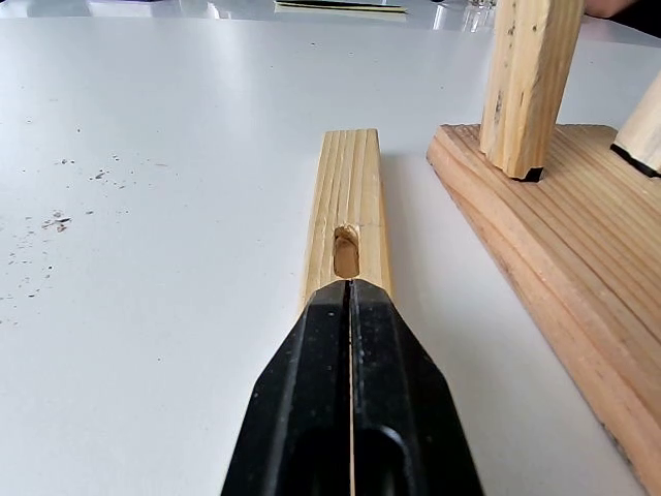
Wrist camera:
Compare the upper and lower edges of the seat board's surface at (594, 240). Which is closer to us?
the lower edge
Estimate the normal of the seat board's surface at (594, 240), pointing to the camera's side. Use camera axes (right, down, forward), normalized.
(0.04, -0.71, -0.70)
